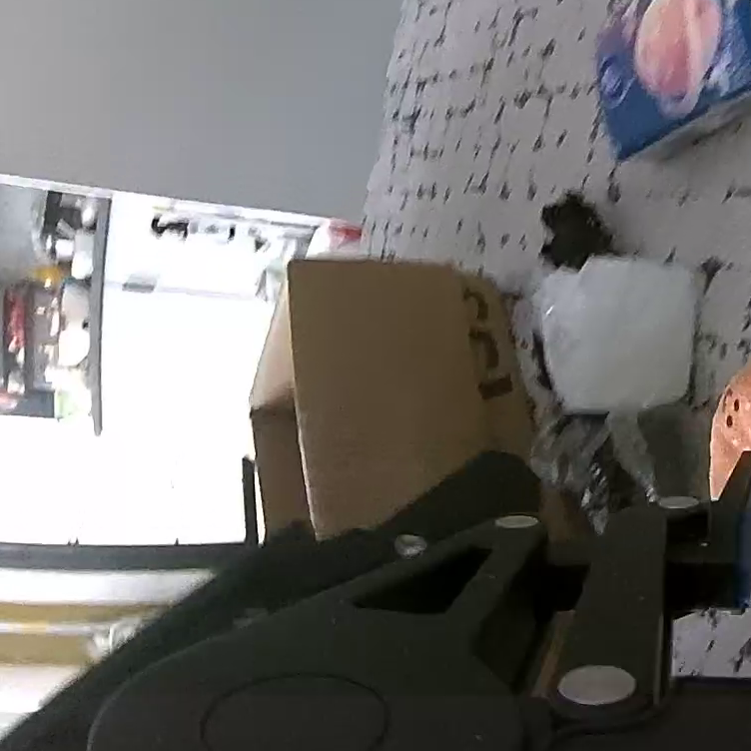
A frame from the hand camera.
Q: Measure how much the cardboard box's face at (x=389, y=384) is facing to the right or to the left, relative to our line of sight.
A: to the right by 15 deg
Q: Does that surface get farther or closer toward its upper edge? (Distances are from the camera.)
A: farther
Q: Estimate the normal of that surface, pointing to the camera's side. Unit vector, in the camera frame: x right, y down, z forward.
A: x=0.22, y=-0.43, z=-0.88
